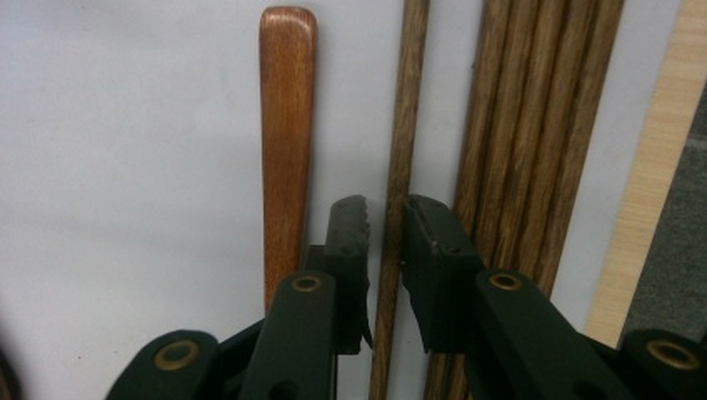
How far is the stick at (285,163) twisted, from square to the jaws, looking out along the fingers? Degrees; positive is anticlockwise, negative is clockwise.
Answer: -3
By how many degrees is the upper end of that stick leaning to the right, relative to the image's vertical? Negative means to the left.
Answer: 1
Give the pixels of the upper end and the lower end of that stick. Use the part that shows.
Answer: (289,6) and (281,308)
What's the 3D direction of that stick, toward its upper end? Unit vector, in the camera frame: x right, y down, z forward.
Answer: (0.06, -0.98, -0.17)
